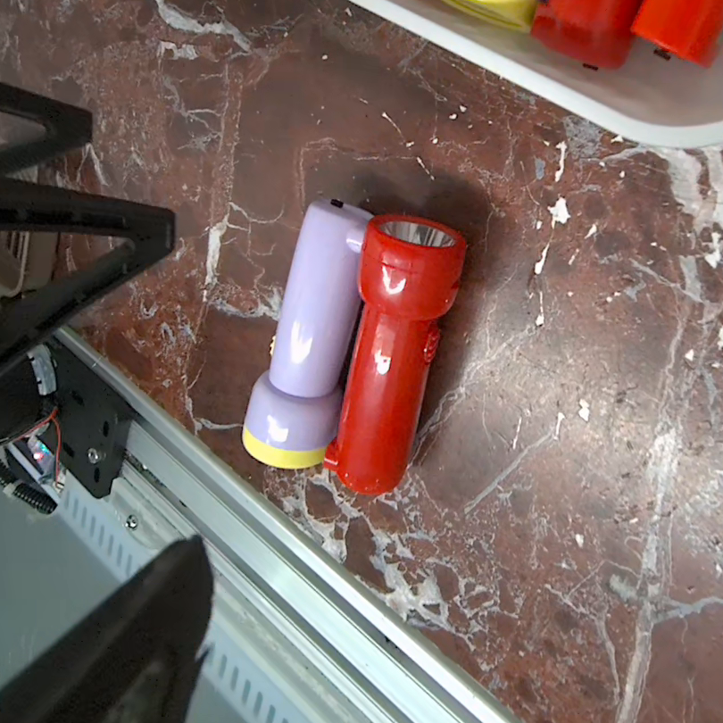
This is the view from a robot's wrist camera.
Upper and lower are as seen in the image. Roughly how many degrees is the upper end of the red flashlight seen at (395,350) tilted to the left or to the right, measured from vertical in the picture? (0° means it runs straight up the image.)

to the right by 11°

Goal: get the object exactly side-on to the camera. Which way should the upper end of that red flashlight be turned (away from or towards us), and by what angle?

turn it away from us by 32°

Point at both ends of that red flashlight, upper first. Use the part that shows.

(421,218) and (366,494)

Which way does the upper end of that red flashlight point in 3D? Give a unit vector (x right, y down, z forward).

[0.14, -0.84, -0.53]

